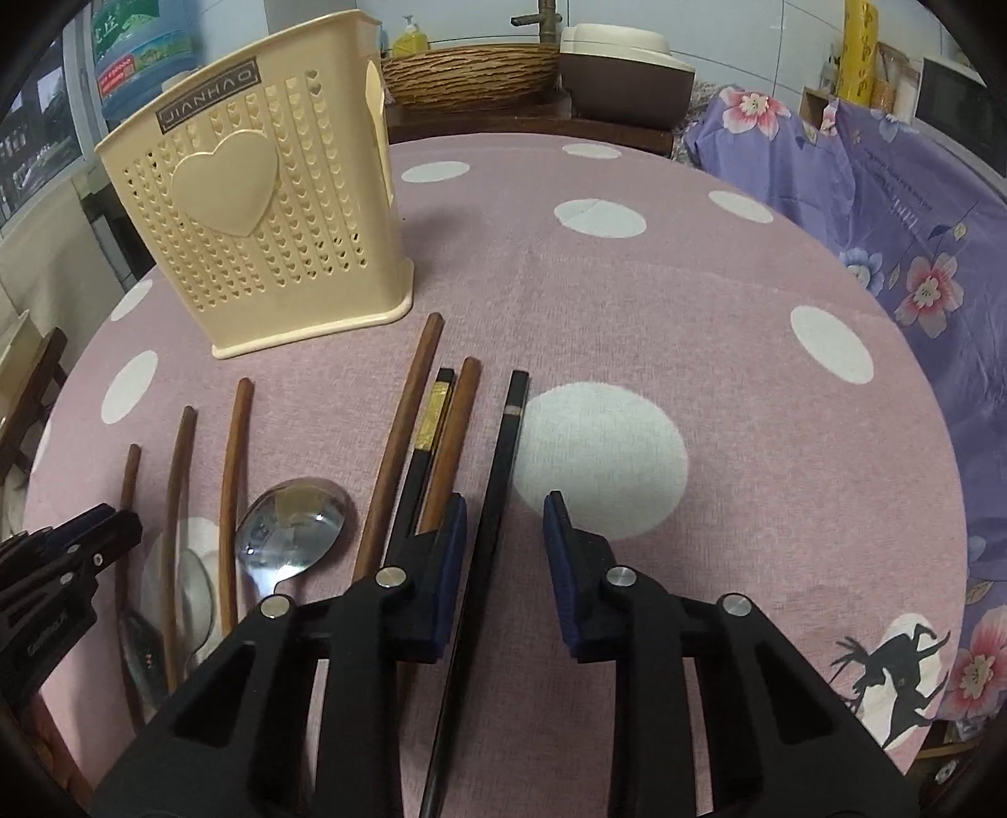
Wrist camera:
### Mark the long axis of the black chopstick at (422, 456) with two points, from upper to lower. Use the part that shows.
(447, 367) and (399, 546)

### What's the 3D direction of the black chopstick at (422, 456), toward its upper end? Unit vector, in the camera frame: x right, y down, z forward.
x=0.15, y=-0.83, z=0.55

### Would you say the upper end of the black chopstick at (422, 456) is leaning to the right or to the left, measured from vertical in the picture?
Right

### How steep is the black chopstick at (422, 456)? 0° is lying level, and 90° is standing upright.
2 degrees

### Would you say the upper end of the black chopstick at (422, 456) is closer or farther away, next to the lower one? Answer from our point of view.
Farther away

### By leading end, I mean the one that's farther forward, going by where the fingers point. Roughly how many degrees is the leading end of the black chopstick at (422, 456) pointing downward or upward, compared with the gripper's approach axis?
Up by 41 degrees

